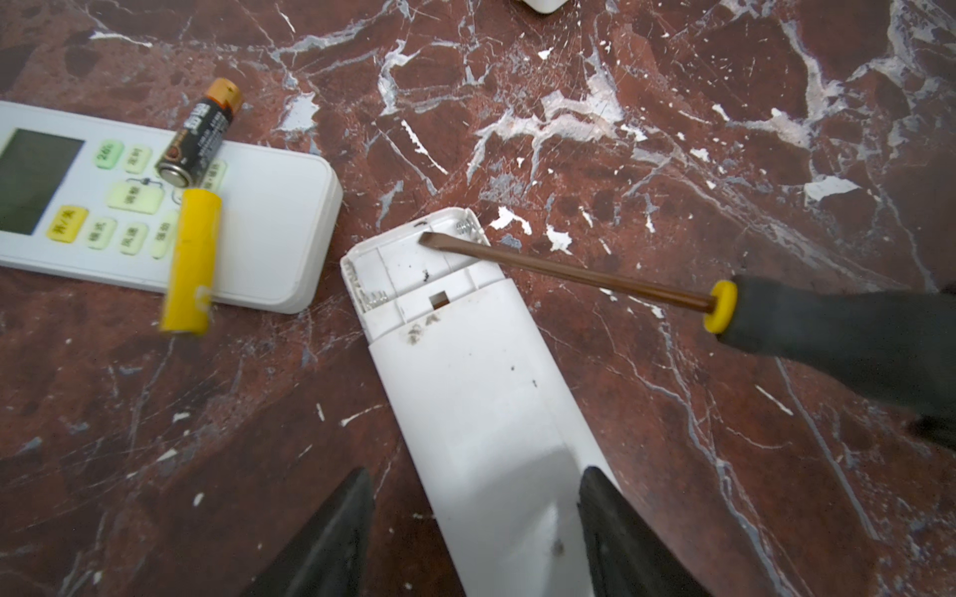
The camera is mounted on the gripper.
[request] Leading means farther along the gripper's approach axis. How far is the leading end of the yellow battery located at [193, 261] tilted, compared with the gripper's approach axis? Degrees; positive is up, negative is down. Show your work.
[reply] Ends: upper [202, 189]; lower [184, 334]
Axis, lower to upper (right, down, forward): (-0.02, -0.98, 0.17)
Fingers: (-0.02, -0.45, 0.89)
Result: 53
